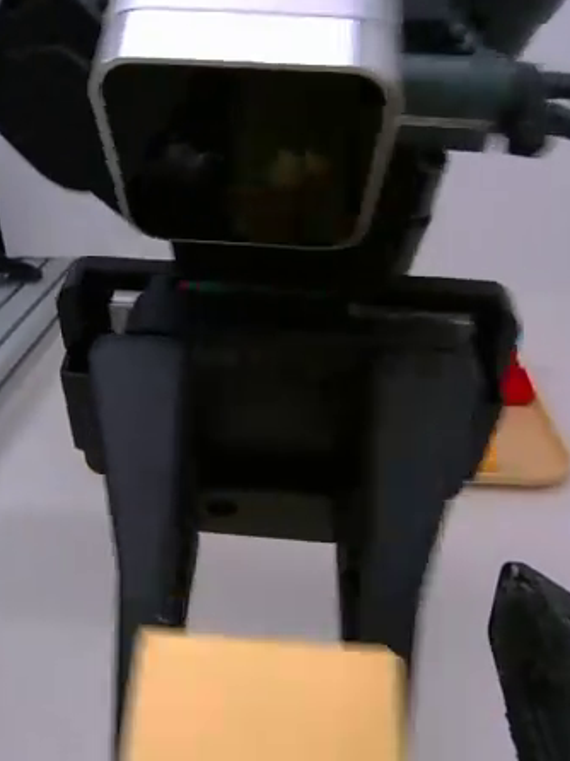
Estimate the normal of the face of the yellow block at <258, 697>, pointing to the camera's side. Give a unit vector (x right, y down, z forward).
(0.06, -0.55, -0.83)

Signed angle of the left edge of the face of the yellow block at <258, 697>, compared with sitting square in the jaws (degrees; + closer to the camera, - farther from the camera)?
0

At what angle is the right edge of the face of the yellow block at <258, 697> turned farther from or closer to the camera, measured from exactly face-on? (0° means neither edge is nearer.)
2 degrees farther

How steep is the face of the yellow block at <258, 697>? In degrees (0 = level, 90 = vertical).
27 degrees

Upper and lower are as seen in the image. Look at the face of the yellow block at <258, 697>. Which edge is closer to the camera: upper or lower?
Lower

